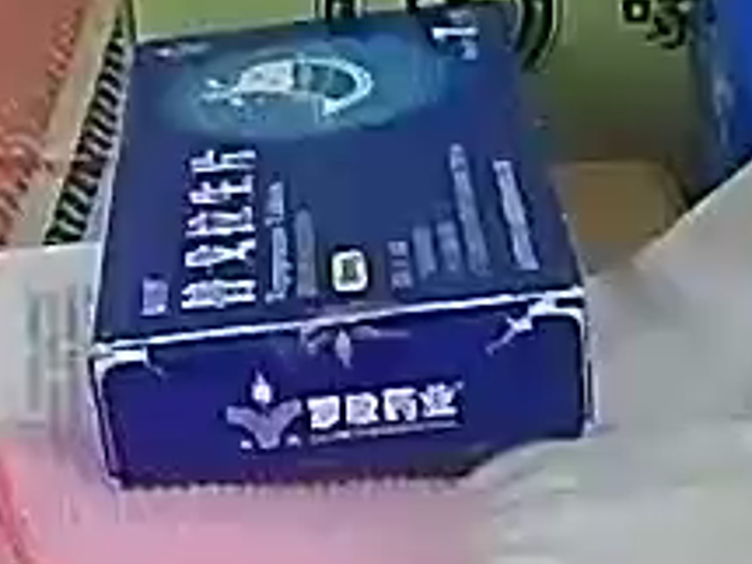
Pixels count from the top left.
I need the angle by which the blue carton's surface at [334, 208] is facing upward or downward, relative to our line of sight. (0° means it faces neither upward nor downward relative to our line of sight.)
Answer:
67 deg upward
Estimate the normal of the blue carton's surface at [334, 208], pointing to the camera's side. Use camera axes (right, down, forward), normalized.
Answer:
[-0.10, -0.91, -0.41]
